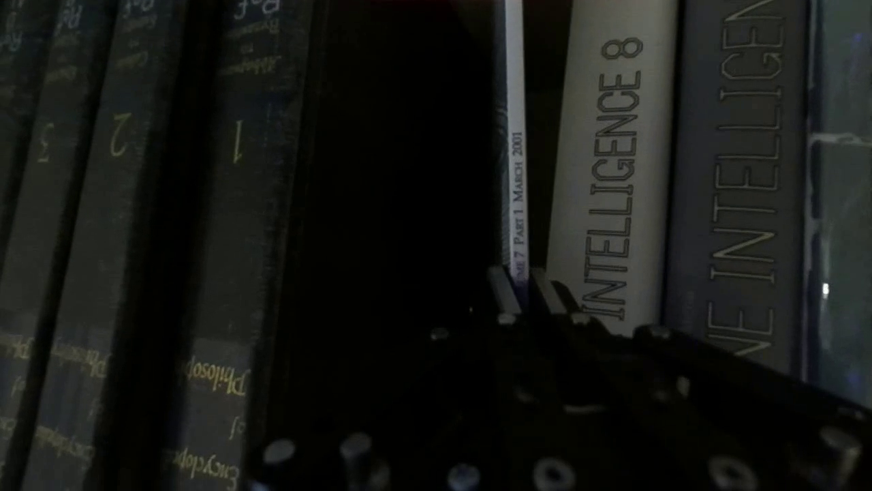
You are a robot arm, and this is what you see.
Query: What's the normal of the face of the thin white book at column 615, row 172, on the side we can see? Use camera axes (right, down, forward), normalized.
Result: x=-0.39, y=-0.16, z=-0.91
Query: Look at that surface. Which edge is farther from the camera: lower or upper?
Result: upper
